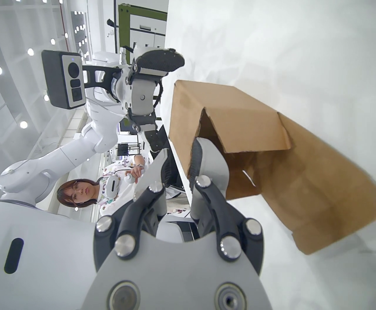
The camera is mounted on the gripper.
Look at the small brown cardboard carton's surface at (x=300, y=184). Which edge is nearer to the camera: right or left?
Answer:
right
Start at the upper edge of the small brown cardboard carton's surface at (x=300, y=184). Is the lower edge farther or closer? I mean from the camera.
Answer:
farther
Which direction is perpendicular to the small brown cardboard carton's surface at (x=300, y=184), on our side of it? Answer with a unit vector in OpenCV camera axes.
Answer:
[-0.94, 0.08, -0.34]
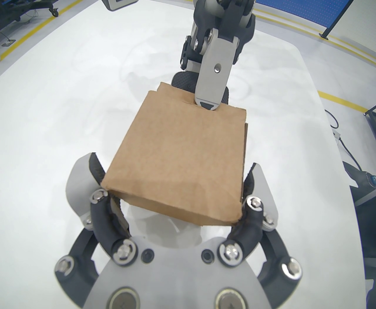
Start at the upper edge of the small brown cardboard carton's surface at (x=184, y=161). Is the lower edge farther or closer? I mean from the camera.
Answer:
closer
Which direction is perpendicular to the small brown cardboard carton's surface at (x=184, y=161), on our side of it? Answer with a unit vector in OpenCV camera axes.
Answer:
[0.16, -0.48, -0.86]
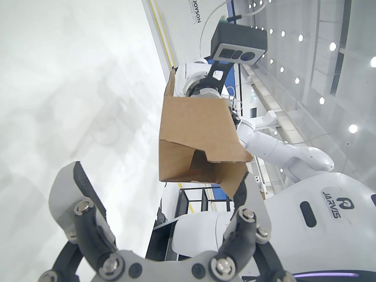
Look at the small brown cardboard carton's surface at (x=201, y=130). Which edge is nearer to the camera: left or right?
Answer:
left
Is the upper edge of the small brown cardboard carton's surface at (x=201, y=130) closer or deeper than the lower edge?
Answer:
deeper
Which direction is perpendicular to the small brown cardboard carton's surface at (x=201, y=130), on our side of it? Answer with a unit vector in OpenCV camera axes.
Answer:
[0.15, -0.74, -0.66]
